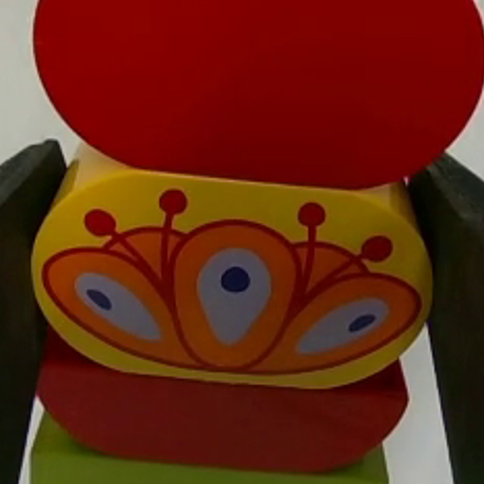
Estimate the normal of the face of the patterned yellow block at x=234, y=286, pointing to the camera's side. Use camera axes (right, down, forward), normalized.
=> x=-0.01, y=0.54, z=-0.84
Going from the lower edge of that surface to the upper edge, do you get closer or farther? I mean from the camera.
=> closer
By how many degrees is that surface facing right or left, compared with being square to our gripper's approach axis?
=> right by 1°
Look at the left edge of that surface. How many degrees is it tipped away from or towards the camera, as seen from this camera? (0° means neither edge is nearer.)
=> away by 2°
